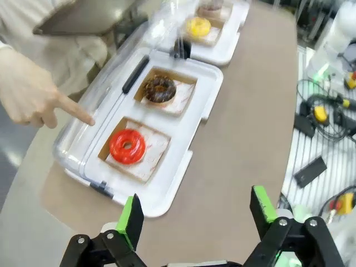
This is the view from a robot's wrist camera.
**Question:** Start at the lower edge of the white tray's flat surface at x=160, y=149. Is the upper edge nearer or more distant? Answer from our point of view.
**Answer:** more distant

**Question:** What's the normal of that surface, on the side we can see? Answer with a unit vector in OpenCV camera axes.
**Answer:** (-0.02, -0.40, -0.92)

